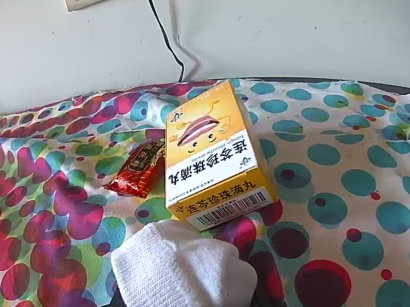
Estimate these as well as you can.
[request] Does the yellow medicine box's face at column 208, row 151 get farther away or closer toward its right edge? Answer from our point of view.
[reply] closer
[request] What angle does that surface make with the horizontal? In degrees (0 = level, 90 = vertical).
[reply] 23°
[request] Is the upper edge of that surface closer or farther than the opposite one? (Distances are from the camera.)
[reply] farther
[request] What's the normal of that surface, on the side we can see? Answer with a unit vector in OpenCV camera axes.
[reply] (-0.52, -0.61, -0.60)
